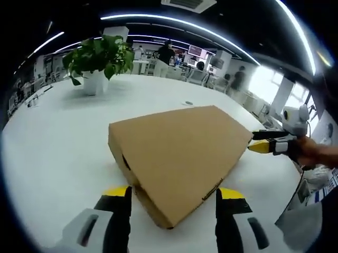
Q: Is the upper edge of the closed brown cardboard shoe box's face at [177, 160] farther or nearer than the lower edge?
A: Farther
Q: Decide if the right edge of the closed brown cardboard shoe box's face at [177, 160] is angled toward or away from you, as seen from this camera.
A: Away from me
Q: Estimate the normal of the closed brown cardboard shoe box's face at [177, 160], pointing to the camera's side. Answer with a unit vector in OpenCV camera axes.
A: x=0.20, y=-0.80, z=-0.57
